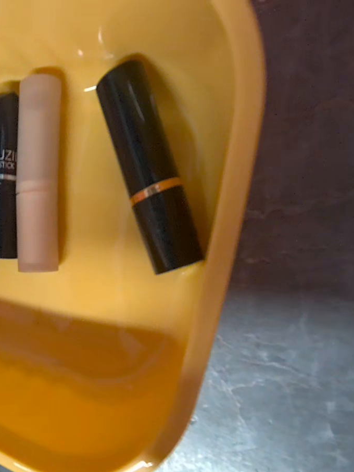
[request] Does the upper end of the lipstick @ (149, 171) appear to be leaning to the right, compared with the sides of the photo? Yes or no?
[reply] no
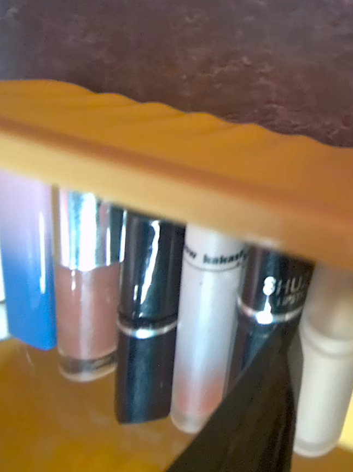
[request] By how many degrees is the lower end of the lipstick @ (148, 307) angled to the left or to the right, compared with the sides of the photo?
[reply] to the left by 3°
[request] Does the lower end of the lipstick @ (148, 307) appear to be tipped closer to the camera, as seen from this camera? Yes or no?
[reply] no
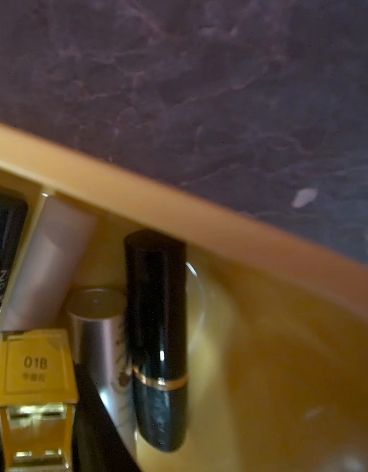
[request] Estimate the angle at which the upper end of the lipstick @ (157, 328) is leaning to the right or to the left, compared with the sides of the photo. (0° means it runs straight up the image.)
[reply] to the left by 3°
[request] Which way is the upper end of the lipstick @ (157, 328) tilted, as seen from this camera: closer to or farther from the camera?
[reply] closer to the camera
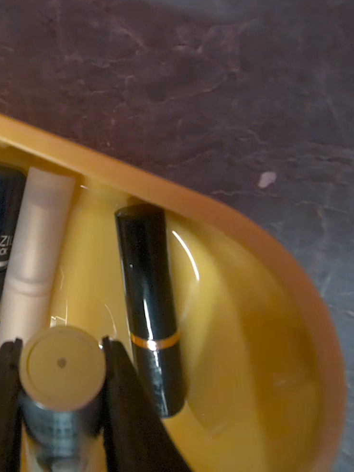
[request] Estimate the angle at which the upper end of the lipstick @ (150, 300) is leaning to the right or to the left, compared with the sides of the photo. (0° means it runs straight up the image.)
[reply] to the left by 7°
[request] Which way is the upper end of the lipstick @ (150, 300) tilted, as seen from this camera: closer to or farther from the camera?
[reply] closer to the camera
